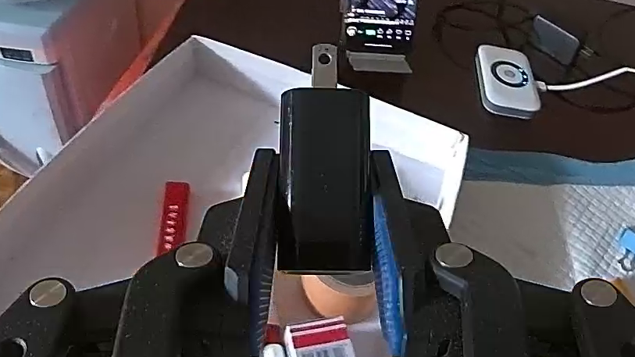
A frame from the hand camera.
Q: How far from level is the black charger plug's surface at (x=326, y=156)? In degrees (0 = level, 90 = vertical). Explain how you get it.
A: Normal (right, down, forward): (0.10, -0.16, -0.98)
Up: (0.11, -0.61, -0.78)
Result: 29°.
